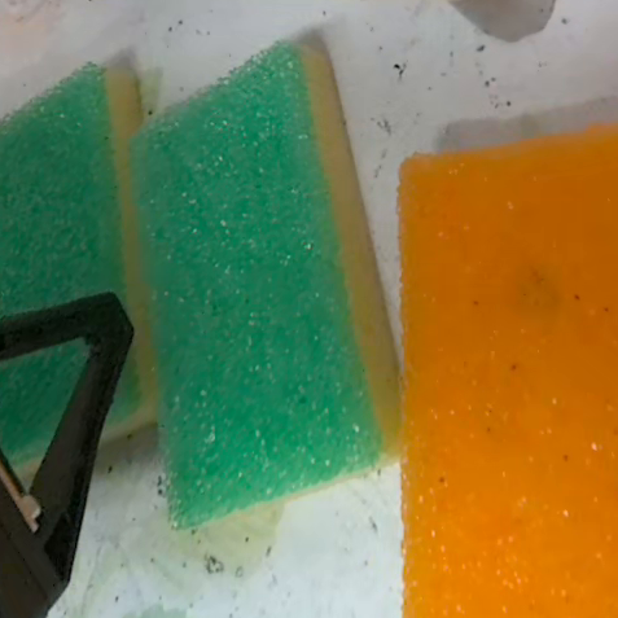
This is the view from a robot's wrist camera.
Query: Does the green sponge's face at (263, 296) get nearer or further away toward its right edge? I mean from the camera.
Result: nearer
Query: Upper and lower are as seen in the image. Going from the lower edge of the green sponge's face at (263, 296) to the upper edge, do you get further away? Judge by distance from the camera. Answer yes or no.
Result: yes
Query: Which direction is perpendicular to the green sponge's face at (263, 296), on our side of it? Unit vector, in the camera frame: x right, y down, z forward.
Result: x=-0.58, y=-0.11, z=-0.81
